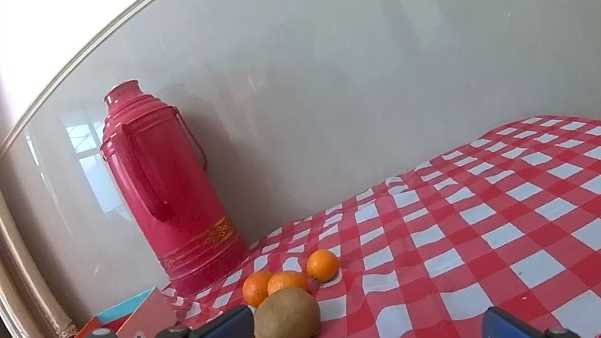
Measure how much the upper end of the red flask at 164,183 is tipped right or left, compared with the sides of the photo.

25 degrees left

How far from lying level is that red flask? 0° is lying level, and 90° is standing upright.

87 degrees

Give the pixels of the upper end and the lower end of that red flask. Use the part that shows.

124,82 and 216,281

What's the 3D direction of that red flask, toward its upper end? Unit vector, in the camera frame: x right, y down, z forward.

x=-0.41, y=-0.91, z=-0.11

